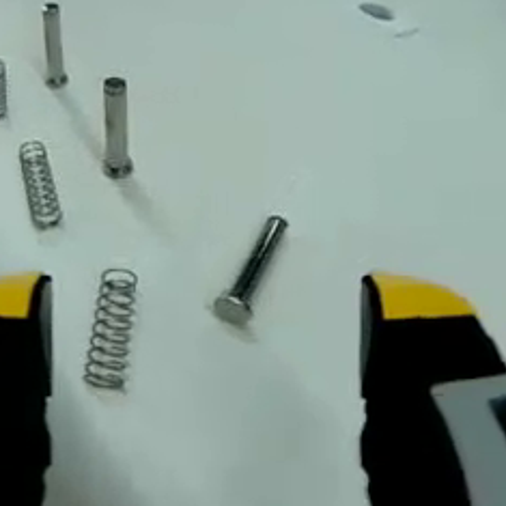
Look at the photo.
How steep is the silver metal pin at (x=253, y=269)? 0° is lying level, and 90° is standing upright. 5 degrees
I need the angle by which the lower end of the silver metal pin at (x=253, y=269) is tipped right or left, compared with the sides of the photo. 28 degrees left
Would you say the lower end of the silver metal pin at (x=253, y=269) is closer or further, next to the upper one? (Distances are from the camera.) closer
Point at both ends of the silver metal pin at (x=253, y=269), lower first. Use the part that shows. (x=225, y=321) and (x=280, y=216)
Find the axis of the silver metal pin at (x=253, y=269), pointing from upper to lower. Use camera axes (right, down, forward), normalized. (-0.35, 0.68, -0.65)
